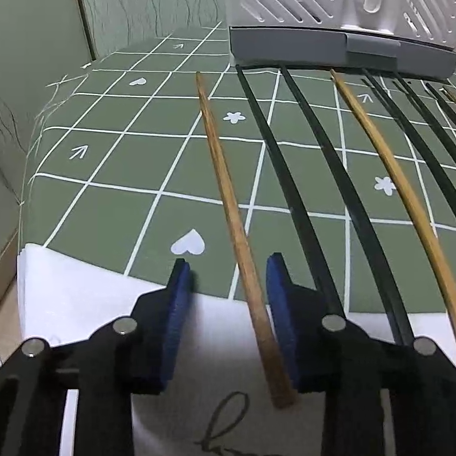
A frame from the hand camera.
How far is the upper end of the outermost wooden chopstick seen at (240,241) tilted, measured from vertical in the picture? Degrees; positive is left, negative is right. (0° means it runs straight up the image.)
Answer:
15
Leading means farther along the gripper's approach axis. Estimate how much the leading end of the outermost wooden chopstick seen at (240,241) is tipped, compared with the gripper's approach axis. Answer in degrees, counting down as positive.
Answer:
-31
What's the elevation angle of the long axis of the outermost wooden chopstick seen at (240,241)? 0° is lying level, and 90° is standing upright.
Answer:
0°
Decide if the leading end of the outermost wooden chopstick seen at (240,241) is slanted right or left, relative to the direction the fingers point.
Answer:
Left
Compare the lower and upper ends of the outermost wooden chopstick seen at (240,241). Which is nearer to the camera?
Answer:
Lower
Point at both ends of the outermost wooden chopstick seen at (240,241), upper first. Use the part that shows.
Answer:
(196,73) and (283,408)
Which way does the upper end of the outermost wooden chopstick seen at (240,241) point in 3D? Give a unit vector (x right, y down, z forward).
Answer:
x=-0.18, y=-0.78, z=0.60
